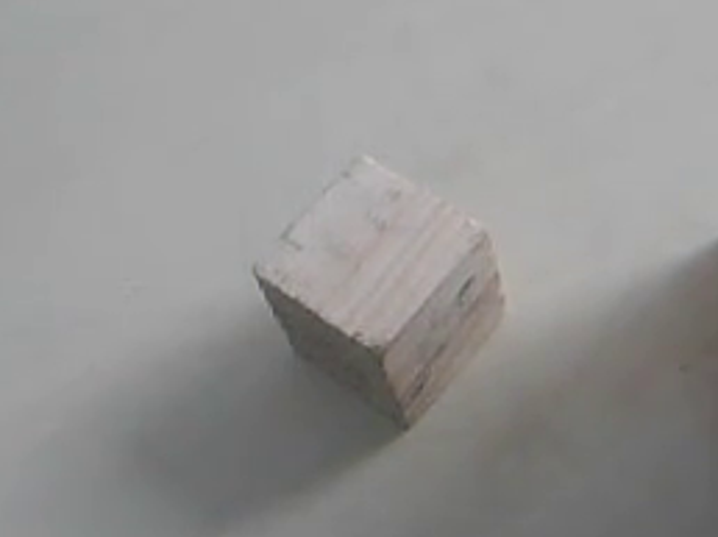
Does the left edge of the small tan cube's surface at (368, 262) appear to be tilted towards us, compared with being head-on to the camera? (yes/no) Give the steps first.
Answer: Normal (right, down, forward): (-0.19, -0.52, -0.83)
Result: no
